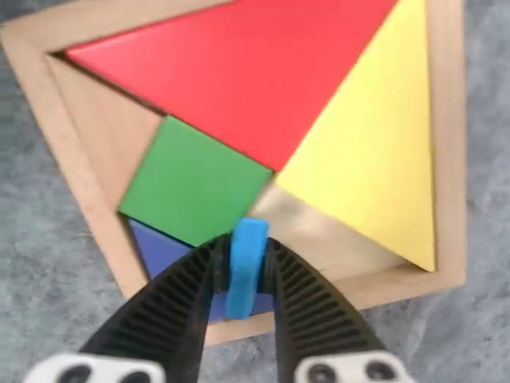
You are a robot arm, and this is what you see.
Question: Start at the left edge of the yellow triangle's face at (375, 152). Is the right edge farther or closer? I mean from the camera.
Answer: farther

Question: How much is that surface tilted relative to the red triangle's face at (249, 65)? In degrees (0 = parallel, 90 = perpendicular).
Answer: 1 degree

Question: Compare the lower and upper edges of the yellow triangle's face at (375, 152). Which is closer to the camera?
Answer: upper

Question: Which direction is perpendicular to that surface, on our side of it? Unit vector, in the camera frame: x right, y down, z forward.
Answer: (0.11, 0.35, -0.93)

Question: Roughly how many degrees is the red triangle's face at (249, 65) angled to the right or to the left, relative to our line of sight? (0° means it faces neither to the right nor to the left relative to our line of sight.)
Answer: right by 5 degrees

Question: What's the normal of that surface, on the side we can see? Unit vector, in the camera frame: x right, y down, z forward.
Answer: (0.10, 0.35, -0.93)

